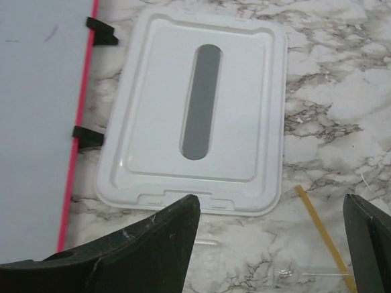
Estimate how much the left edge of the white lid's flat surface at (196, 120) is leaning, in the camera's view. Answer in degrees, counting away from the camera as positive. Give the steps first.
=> Normal (right, down, forward): (-0.13, -0.37, -0.92)
Result: 8
